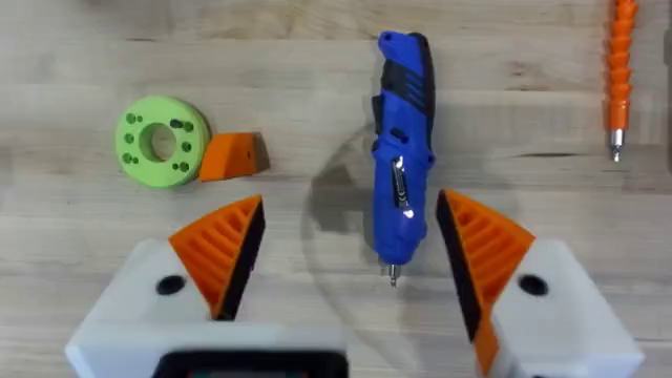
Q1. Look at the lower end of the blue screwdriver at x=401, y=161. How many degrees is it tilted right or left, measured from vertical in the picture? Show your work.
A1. Ends: lower x=394, y=286; upper x=409, y=31
Result: 3° left

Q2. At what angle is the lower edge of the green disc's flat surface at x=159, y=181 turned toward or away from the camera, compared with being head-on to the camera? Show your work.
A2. Normal (right, down, forward): [-0.10, 0.10, -0.99]
Result: 5° away from the camera

